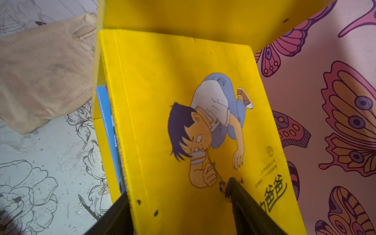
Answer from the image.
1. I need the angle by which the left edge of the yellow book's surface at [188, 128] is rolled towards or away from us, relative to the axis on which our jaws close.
27 degrees towards us.
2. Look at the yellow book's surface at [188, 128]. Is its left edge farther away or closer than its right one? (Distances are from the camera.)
Closer.
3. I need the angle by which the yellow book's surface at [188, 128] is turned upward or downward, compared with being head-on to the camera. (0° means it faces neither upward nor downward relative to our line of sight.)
7 degrees upward.
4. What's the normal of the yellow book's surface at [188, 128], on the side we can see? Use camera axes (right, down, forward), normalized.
(0.48, -0.17, -0.86)
